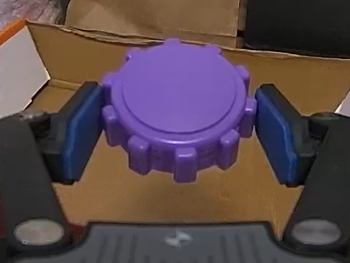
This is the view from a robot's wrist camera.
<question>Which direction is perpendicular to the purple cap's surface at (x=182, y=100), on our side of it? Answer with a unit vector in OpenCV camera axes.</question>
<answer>[0.03, -0.50, -0.86]</answer>
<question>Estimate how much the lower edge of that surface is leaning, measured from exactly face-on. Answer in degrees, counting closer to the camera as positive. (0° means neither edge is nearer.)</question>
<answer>34</answer>
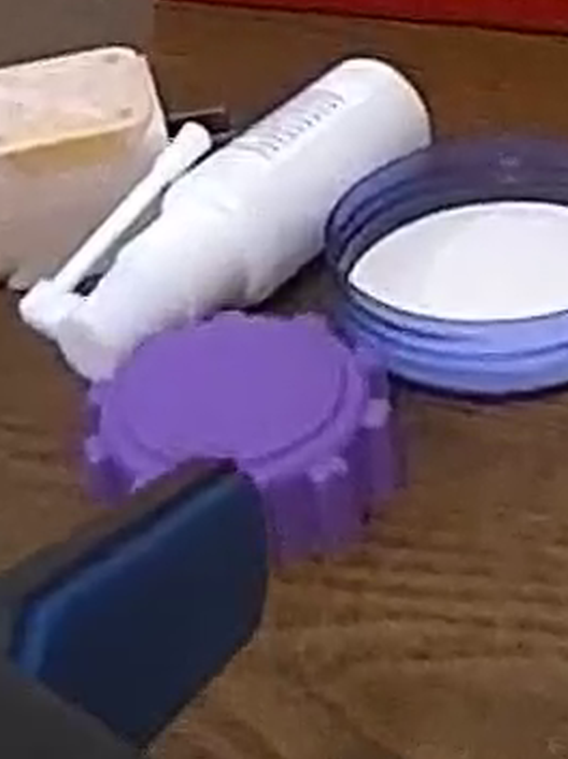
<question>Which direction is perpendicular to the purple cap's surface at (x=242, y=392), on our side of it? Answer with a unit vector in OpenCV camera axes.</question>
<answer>[-0.12, -0.79, -0.60]</answer>
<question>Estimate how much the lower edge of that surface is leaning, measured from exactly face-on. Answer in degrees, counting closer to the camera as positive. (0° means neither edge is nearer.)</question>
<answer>53</answer>
